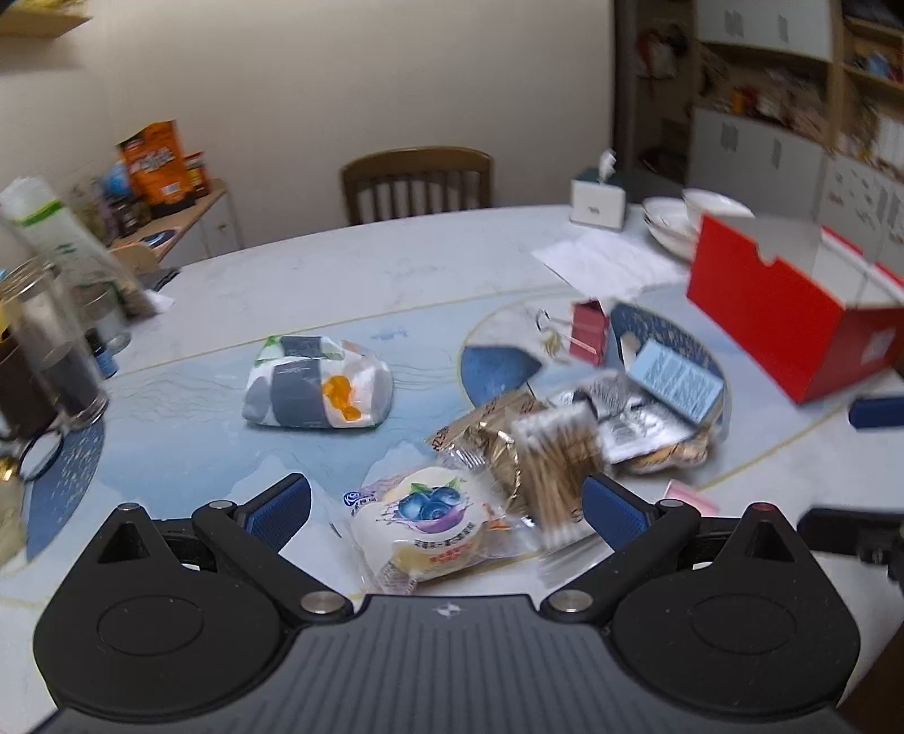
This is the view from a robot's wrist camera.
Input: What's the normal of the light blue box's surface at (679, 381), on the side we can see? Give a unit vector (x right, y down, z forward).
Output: [-0.68, -0.37, -0.63]
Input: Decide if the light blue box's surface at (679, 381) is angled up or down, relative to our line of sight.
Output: Up
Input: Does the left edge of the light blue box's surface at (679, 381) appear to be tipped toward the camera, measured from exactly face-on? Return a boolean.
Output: False
